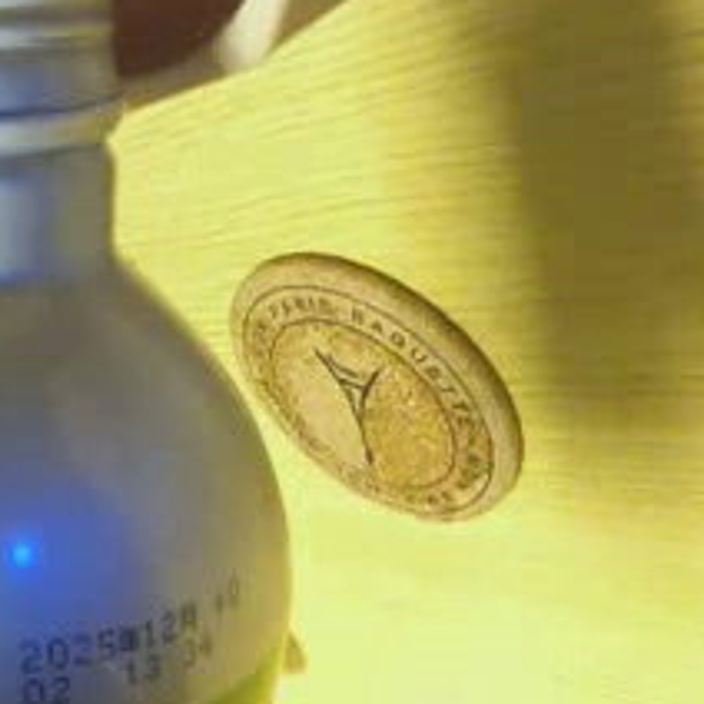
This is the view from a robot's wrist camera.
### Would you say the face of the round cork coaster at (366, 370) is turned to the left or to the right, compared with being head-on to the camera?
left

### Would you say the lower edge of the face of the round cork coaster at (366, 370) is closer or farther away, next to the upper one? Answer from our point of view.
farther away

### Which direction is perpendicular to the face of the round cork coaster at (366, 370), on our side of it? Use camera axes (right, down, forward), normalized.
[-0.56, 0.52, -0.64]

